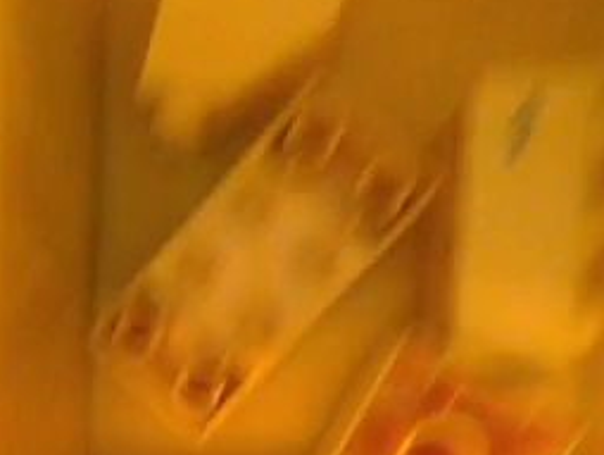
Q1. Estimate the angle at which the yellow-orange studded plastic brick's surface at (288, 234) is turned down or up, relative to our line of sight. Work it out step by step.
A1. Normal (right, down, forward): (0.05, -0.17, -0.98)
Result: 10° up

